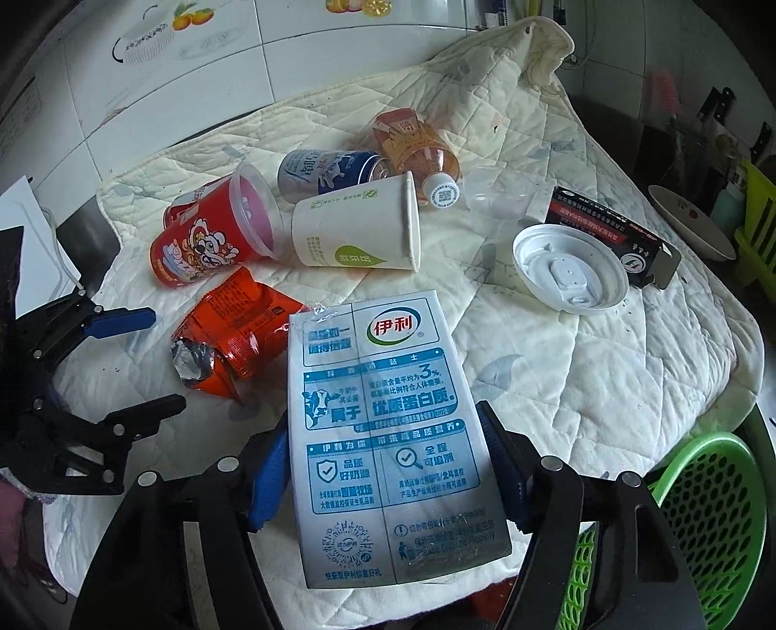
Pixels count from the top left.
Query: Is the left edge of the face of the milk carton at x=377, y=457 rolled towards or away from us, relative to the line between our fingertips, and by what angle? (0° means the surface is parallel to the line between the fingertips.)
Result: Away from us by 5°.
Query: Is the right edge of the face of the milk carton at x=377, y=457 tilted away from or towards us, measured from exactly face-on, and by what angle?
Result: Towards us by 7°.
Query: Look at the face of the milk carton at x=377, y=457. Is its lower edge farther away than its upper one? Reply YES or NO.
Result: NO
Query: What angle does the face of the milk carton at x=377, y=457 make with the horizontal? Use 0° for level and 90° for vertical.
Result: 2°.
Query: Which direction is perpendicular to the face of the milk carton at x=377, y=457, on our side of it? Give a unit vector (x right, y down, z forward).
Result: x=-0.08, y=-0.61, z=-0.79
